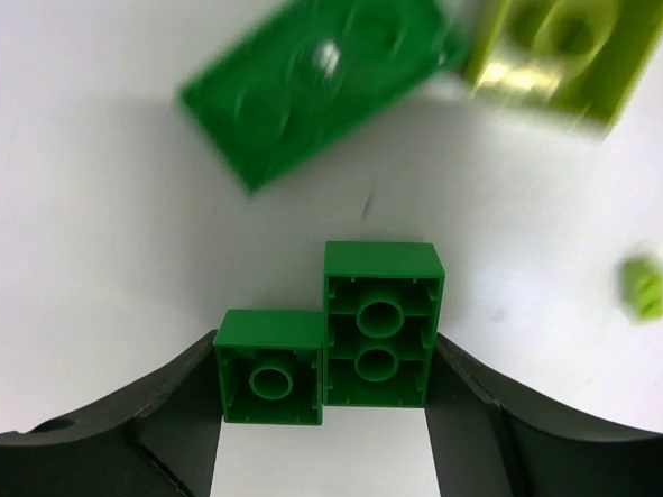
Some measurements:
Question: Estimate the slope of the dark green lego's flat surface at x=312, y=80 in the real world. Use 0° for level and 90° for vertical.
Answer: 2°

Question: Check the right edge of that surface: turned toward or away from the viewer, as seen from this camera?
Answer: toward the viewer

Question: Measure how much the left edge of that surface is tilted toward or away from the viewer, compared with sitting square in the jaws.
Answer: 7° away from the viewer

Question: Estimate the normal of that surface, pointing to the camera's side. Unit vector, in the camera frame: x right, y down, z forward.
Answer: x=-0.11, y=0.42, z=-0.90

